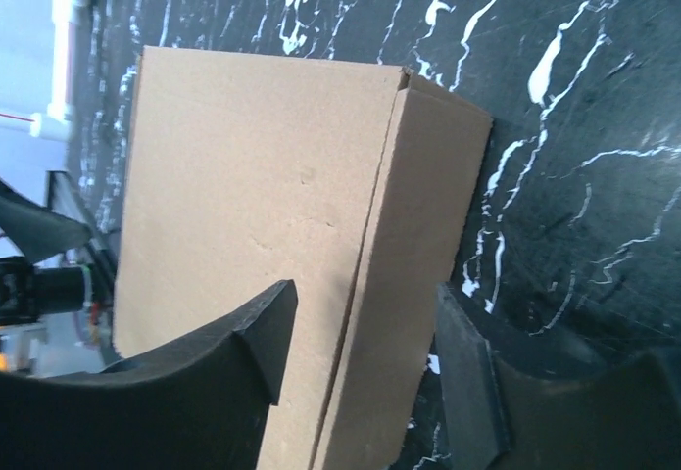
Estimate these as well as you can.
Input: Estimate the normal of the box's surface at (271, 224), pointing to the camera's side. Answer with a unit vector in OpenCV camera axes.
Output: x=-0.74, y=0.01, z=-0.68
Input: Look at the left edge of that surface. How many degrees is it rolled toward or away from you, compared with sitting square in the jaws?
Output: away by 42 degrees
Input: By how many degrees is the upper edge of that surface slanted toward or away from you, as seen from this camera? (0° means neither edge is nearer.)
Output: 0 degrees
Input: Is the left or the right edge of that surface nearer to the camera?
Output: right
